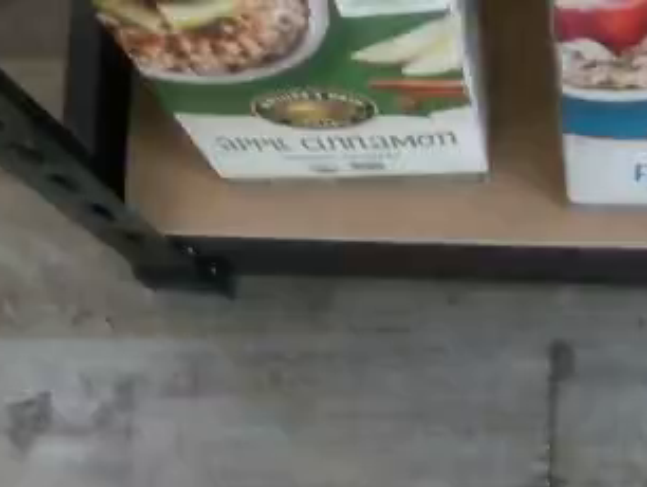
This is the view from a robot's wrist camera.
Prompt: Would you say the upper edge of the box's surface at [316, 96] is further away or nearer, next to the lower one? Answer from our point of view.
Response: Nearer.

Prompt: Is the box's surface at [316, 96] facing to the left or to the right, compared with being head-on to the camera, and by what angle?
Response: Left by 4°.

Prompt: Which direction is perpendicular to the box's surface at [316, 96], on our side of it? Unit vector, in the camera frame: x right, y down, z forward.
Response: x=-0.02, y=0.95, z=-0.32

